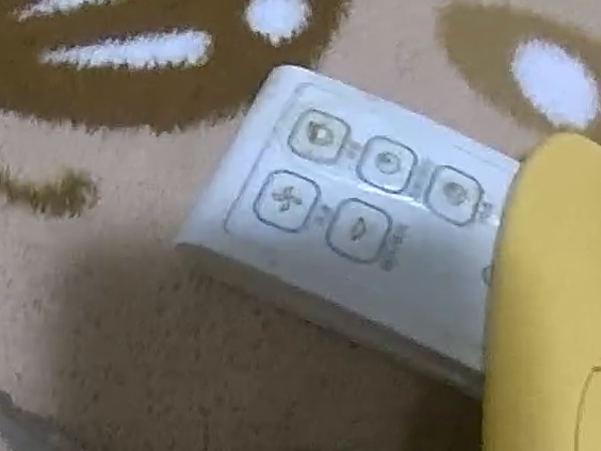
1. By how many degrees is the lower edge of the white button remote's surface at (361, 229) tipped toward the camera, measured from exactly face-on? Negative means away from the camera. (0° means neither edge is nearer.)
27
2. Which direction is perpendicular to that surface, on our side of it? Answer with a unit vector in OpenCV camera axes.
x=0.07, y=-0.45, z=-0.89
